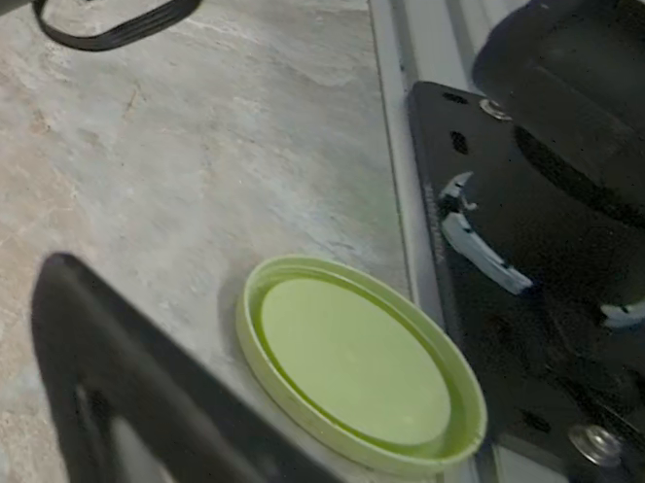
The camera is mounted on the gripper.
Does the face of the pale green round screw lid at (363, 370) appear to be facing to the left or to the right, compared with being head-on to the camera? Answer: right
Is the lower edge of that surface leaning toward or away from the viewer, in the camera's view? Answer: toward
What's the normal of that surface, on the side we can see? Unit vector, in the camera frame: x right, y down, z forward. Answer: (0.28, -0.58, -0.76)
